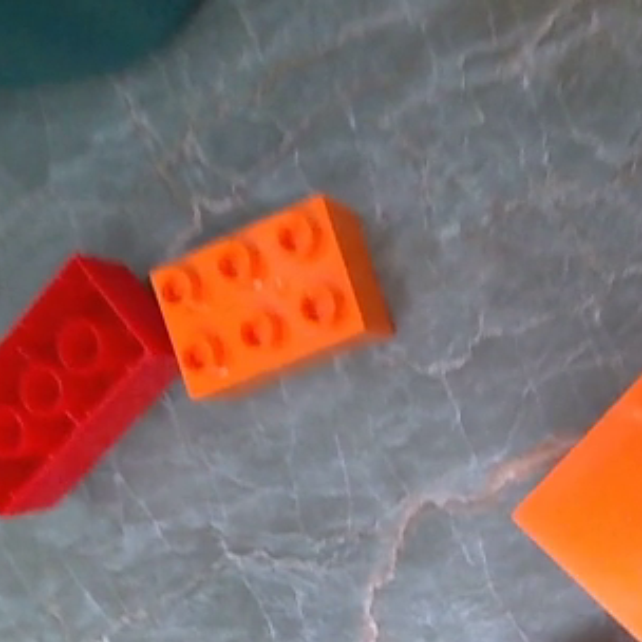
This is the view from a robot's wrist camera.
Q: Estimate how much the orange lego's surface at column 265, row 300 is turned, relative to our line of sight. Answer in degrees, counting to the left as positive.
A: 27
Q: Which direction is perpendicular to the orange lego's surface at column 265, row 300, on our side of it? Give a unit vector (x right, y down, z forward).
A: [-0.40, -0.06, -0.91]
